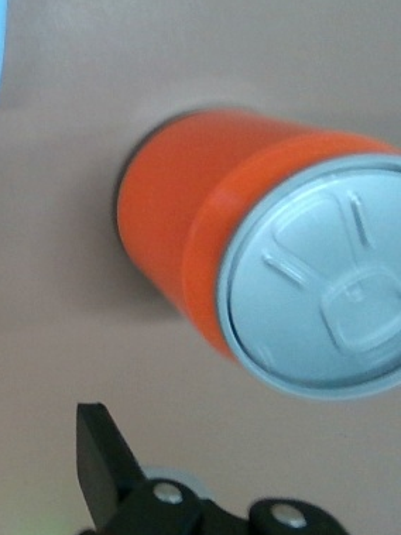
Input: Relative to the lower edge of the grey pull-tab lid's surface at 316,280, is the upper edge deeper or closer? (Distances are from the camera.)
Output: closer
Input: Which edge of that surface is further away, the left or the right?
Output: the right edge
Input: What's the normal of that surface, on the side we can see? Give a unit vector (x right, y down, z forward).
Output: [0.37, 0.37, -0.85]
